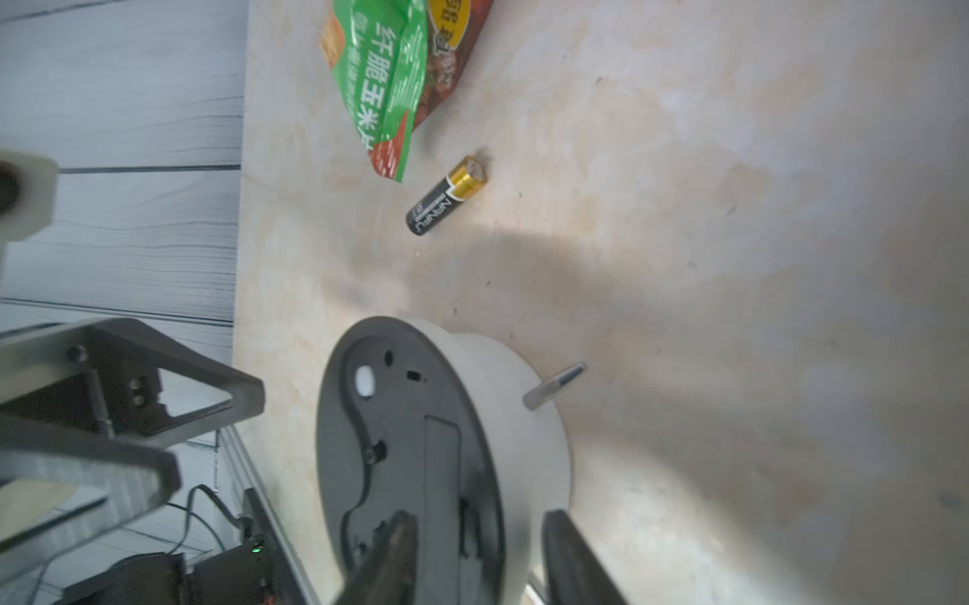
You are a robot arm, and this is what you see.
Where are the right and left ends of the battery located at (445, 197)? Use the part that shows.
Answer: (481, 163) and (409, 229)
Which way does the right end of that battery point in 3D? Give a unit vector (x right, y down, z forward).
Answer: [0.65, -0.27, -0.71]
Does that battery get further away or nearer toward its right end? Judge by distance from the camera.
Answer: nearer
